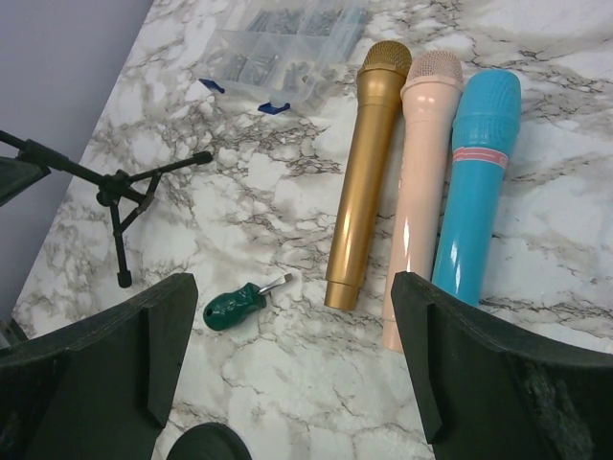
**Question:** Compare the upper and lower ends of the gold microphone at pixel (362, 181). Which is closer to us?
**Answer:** the lower end

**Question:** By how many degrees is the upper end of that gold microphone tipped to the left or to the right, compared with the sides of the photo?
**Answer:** to the right by 11°

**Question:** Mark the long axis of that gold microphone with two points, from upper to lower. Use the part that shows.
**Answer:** (389, 40) and (338, 308)

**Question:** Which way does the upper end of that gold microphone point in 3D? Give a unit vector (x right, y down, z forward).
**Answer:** (0.20, -0.97, 0.12)

